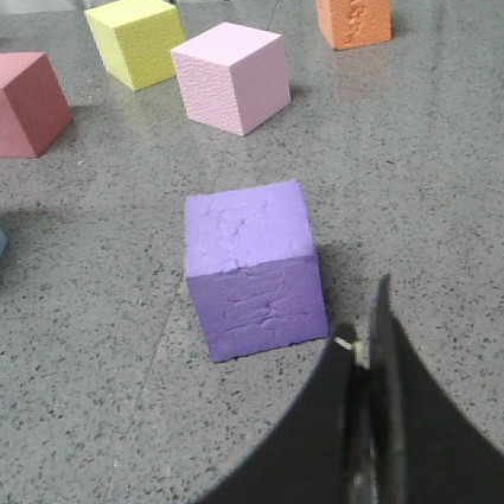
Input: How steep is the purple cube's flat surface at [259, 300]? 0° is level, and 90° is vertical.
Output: 89 degrees
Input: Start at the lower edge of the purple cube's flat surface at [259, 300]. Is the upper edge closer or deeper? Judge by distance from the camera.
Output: closer
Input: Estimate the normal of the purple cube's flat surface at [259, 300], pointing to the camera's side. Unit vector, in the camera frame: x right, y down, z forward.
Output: (0.09, 0.64, -0.77)
